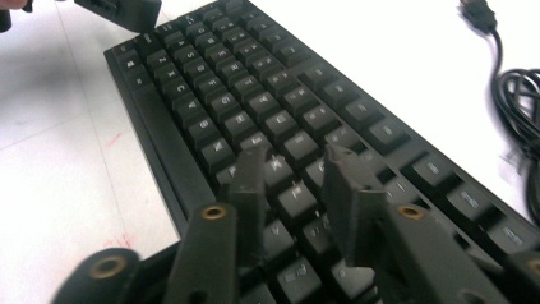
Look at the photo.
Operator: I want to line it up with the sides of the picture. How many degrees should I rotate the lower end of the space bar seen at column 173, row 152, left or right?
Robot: Turn it 26 degrees left.
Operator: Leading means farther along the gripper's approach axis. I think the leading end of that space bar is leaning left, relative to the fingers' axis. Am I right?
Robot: Yes.
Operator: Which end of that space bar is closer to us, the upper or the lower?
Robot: The lower end.
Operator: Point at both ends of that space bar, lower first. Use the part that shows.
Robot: column 201, row 210 and column 143, row 92
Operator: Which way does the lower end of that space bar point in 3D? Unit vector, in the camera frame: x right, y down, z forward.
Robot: (0.52, 0.67, -0.52)
